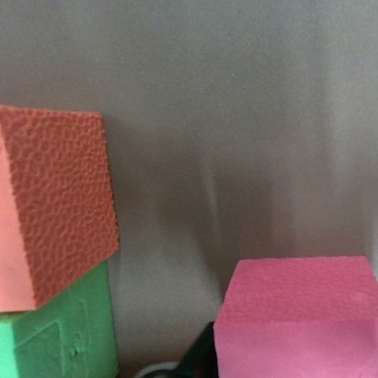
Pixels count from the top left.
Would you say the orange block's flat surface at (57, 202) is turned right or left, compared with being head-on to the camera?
Right.
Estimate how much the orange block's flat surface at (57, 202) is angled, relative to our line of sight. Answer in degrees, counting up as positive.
5
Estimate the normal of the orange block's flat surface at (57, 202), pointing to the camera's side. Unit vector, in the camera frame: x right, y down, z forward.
x=0.96, y=-0.05, z=-0.27
